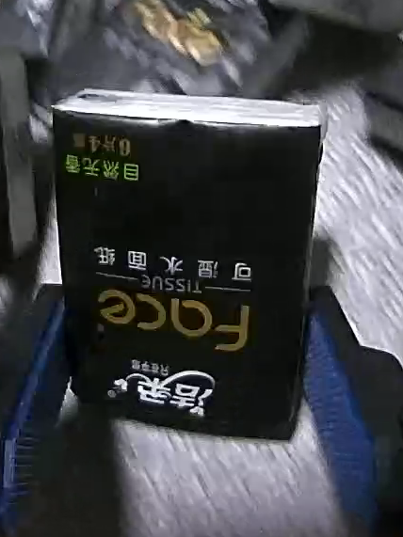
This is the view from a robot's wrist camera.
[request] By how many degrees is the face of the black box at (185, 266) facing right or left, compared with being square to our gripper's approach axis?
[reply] 10 degrees left.
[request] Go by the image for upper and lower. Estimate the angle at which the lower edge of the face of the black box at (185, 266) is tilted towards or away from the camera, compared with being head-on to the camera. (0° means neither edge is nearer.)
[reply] 25 degrees away from the camera.
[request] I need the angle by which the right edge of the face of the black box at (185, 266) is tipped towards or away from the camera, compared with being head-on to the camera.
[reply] 10 degrees towards the camera.
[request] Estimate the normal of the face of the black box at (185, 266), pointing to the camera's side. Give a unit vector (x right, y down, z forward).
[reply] x=-0.13, y=0.42, z=-0.90
